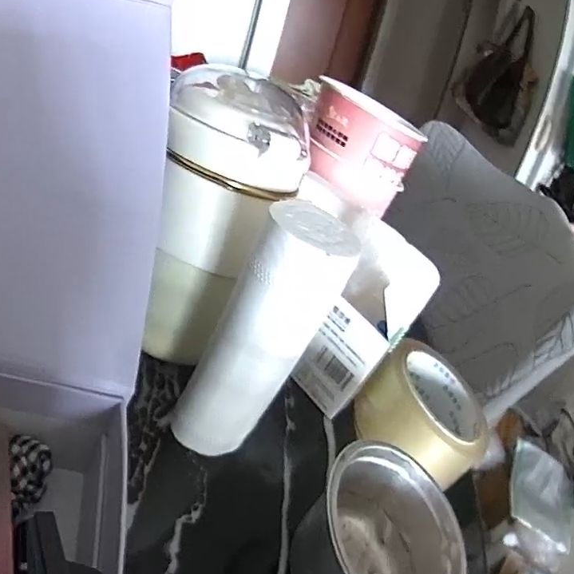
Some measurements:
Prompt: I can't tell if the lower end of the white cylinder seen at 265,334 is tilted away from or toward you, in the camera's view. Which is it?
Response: away from me

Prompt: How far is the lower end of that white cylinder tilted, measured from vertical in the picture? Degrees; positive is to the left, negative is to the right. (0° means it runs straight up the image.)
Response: 29

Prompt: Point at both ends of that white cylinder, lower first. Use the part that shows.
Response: 193,452 and 326,211

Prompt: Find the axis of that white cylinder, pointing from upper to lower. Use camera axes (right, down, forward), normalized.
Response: x=-0.43, y=0.78, z=0.46

